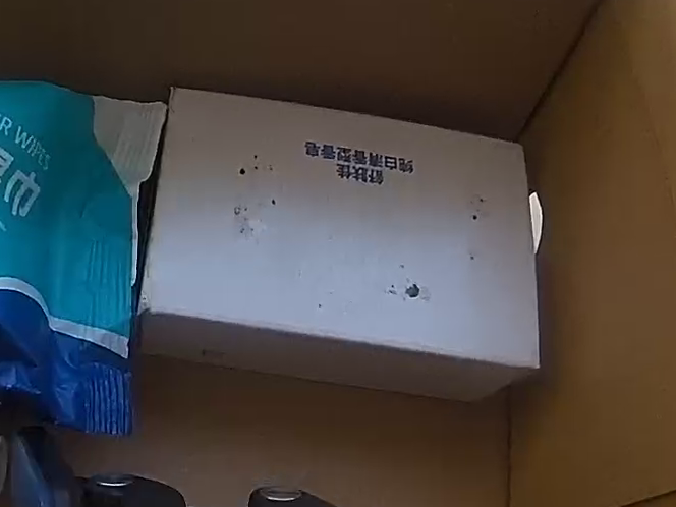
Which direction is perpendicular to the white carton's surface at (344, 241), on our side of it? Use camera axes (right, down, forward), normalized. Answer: (0.29, -0.41, -0.86)
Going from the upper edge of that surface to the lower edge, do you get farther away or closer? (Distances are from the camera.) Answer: Closer
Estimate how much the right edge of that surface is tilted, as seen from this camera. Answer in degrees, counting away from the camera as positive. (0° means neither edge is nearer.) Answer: 19
